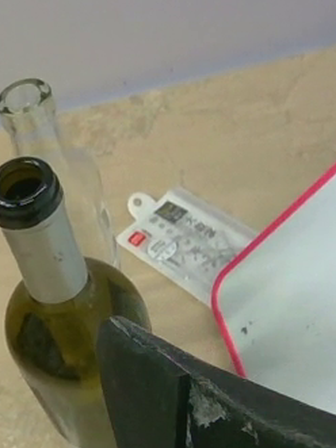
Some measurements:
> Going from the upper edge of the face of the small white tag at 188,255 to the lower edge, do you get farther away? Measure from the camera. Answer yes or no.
no
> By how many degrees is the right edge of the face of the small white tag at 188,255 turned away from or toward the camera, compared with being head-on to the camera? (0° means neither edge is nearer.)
4 degrees toward
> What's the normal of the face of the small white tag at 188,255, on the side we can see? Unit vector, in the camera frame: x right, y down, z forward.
x=-0.08, y=-0.63, z=-0.77
